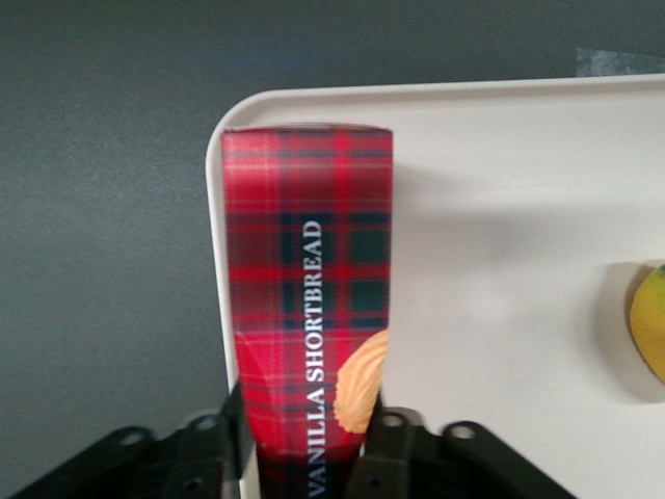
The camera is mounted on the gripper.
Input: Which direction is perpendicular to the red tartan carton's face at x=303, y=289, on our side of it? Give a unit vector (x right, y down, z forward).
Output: x=0.12, y=0.17, z=-0.98
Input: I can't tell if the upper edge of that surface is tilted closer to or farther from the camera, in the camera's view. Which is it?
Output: closer
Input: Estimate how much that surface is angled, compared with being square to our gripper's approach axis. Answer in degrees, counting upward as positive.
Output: -1
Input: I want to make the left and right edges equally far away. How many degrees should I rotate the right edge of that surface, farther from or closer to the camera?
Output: turn it 3 degrees closer to the camera
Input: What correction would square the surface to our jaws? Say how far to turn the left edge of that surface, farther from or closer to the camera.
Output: turn it 7 degrees farther from the camera
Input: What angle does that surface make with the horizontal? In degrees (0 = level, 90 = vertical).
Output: 5 degrees
